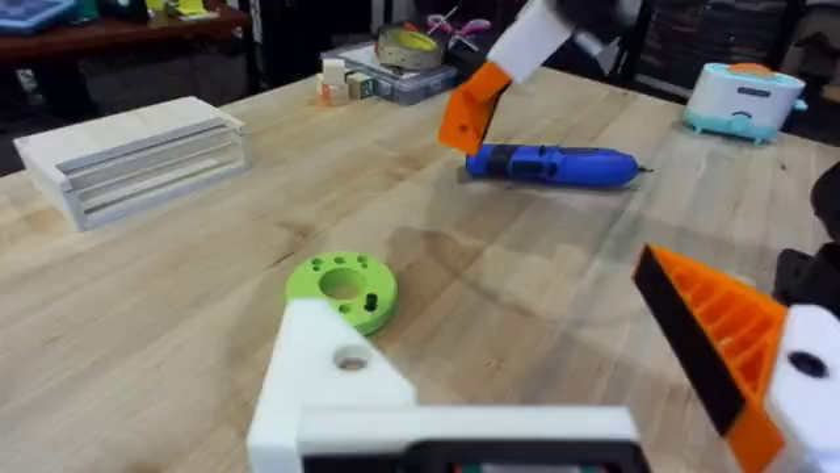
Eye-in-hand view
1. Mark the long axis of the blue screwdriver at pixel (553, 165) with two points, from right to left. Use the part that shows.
(649, 172) and (466, 159)
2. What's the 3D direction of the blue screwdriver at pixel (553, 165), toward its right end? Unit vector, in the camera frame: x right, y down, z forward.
[1.00, 0.08, -0.05]
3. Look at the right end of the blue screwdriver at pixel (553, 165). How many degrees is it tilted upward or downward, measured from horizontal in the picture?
down by 4°
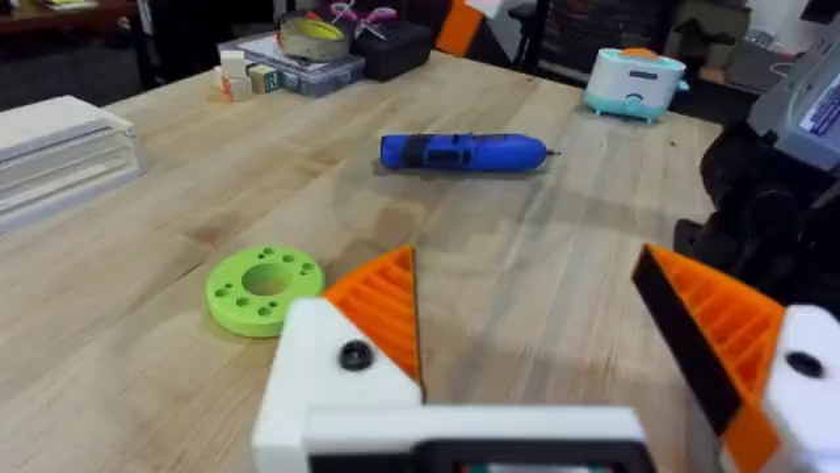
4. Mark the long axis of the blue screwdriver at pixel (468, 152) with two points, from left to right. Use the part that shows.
(381, 150) and (558, 155)
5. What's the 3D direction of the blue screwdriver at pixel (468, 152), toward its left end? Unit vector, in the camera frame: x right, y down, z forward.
[-0.99, -0.01, -0.12]
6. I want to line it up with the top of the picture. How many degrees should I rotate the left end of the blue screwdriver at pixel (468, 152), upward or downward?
turn it down by 1°
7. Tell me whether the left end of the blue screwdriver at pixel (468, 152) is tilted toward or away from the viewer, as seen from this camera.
toward
